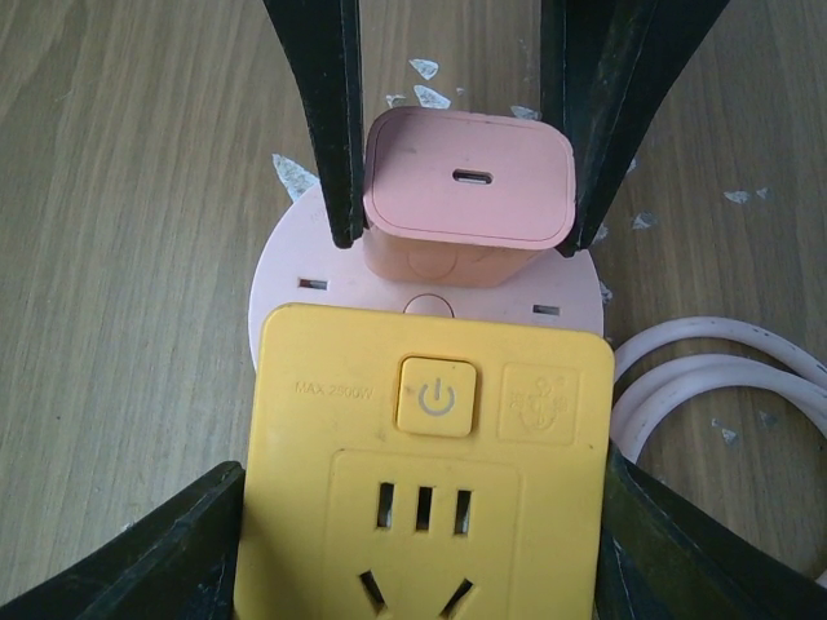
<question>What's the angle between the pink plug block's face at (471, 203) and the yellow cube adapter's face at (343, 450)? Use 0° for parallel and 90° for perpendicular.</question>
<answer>7 degrees.</answer>
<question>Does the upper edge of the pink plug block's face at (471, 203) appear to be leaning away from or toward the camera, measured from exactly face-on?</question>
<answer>Away from the camera.</answer>
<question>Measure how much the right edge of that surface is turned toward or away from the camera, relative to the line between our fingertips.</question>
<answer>Away from the camera by 4 degrees.</answer>
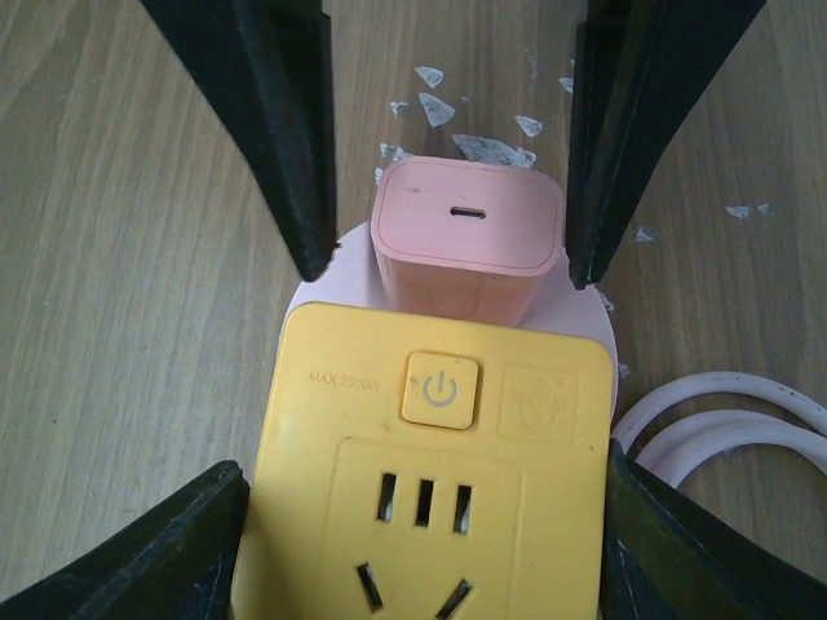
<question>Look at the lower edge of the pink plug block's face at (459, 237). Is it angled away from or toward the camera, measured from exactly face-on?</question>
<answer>Toward the camera.</answer>
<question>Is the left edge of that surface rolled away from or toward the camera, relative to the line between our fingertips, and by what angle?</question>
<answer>Away from the camera by 1 degree.</answer>
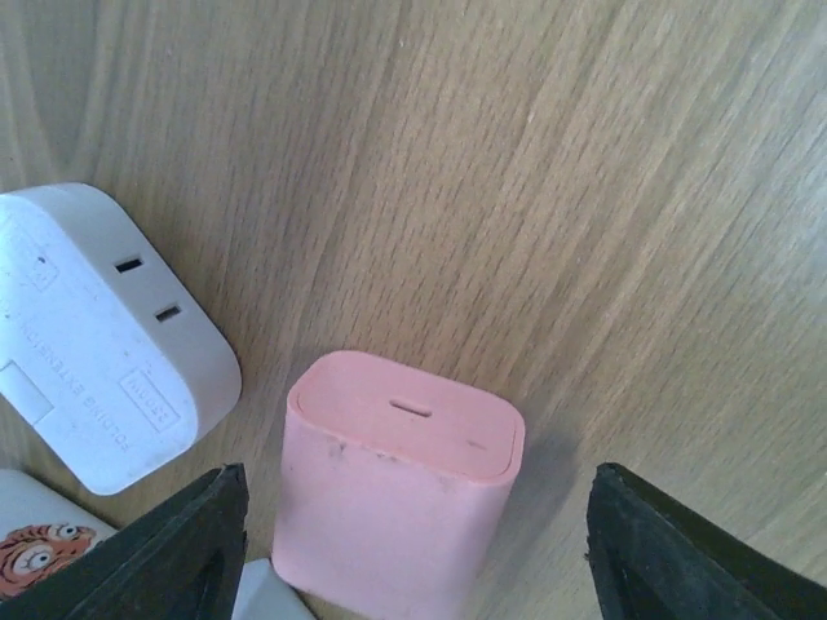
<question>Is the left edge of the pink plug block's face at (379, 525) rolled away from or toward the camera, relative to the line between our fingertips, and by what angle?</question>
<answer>Away from the camera by 16 degrees.</answer>
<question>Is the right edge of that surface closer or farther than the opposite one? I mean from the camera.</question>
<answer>Closer.</answer>
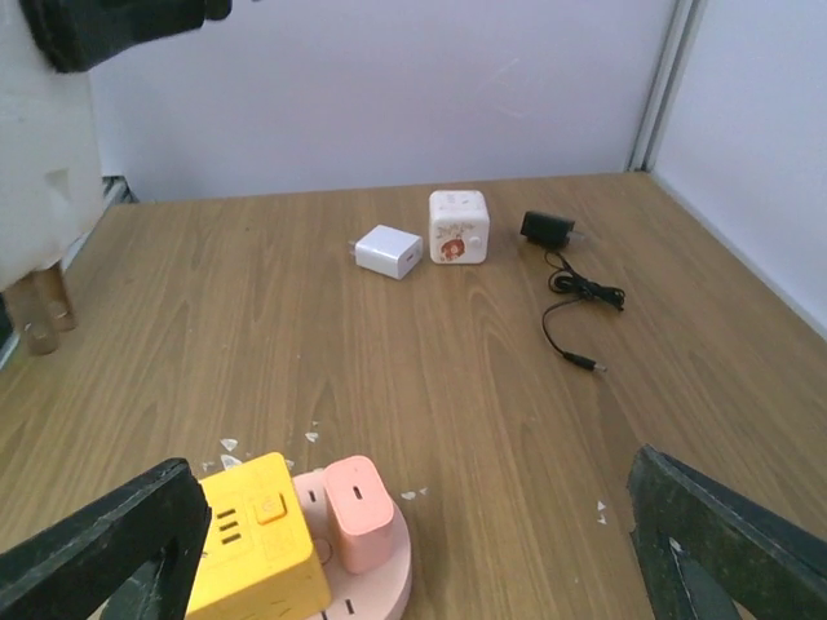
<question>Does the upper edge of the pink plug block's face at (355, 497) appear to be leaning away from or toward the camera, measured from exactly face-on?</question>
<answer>Away from the camera.</answer>
